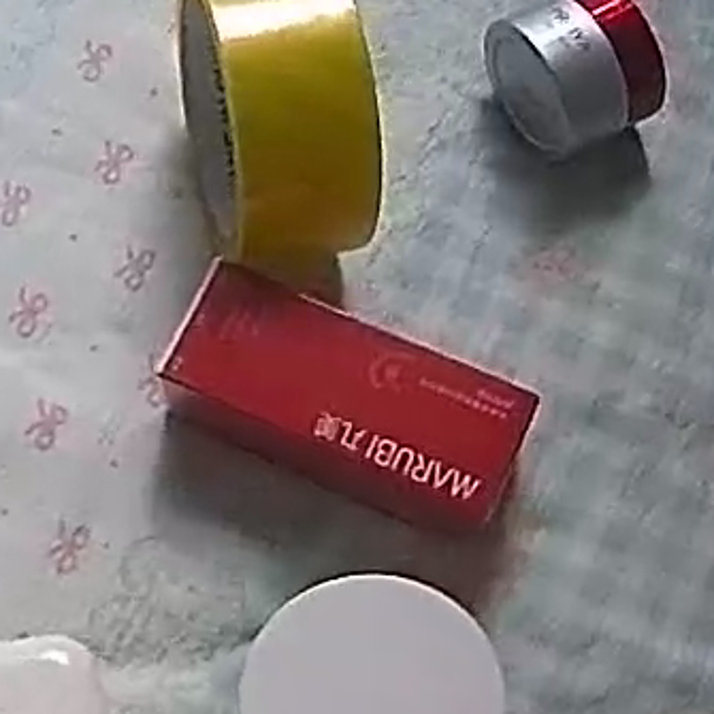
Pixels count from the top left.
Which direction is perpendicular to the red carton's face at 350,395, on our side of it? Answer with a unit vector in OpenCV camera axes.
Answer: (0.05, -0.33, -0.94)
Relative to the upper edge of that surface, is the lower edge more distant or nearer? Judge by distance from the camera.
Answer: nearer
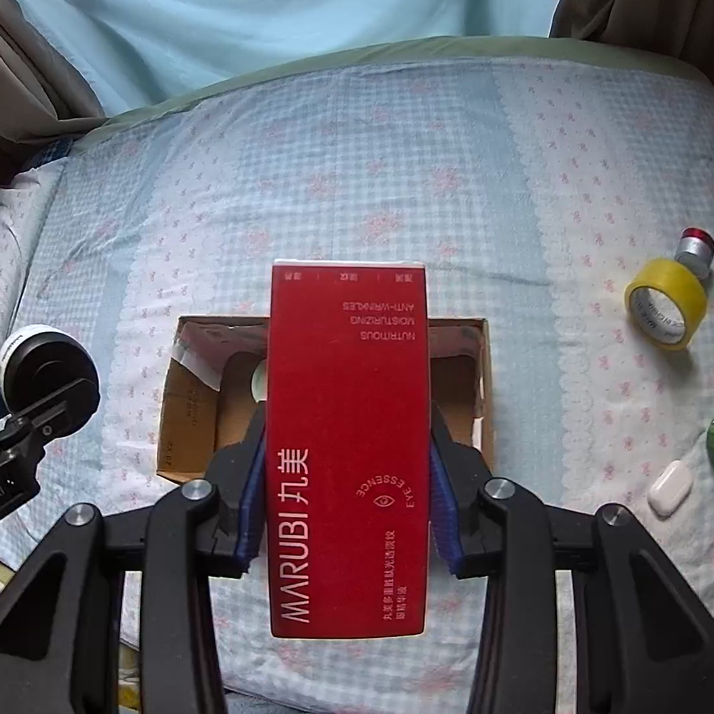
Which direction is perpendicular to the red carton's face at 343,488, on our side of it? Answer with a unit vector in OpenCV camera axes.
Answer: (0.07, -0.15, -0.99)
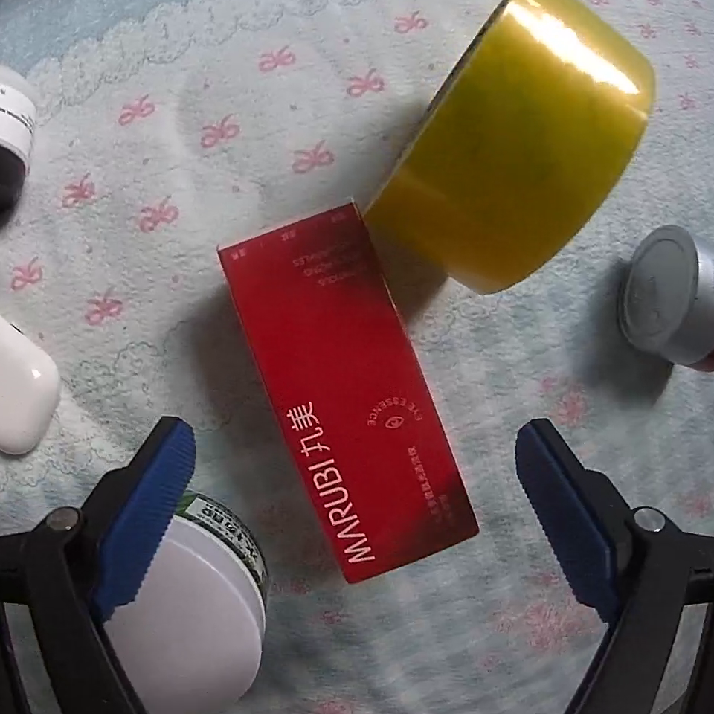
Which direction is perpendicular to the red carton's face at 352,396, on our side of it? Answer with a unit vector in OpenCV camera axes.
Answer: (0.08, 0.00, -1.00)
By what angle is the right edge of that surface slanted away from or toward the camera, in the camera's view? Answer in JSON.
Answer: {"direction": "away", "degrees": 4}
